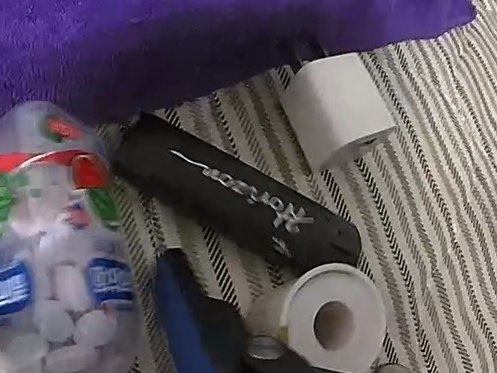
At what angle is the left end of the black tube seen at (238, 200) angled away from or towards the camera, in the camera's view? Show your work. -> Ends: left (114, 134); right (359, 266)
Axis, right to left (right, down, forward): x=-0.87, y=-0.46, z=-0.15
Result: 9° towards the camera
